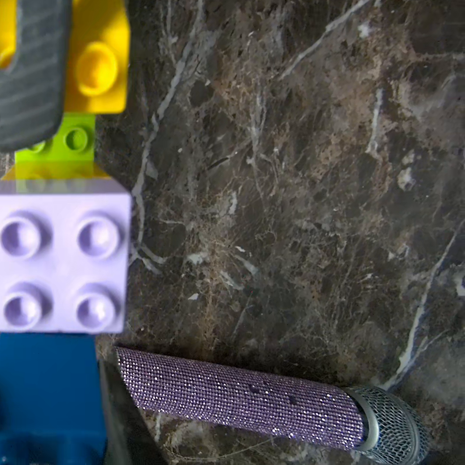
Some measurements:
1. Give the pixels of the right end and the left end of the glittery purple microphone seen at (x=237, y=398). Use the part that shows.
(x=428, y=439) and (x=115, y=371)
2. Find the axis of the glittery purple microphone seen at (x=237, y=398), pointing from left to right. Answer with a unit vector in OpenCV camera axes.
[0.84, 0.17, 0.52]
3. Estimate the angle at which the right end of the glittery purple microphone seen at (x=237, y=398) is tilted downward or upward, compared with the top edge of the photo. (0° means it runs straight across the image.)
downward by 12°
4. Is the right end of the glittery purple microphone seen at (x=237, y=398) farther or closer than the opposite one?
farther
